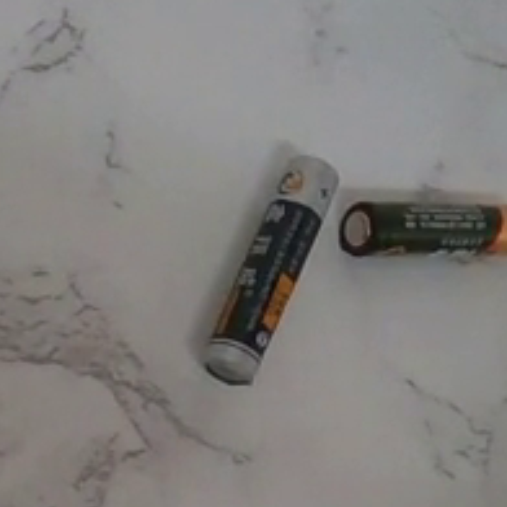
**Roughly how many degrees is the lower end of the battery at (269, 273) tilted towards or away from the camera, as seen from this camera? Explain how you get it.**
Ends: lower (222, 381); upper (319, 159)
Axis, upper to lower (right, down, forward): x=-0.35, y=0.81, z=-0.47
Result: 27° towards the camera

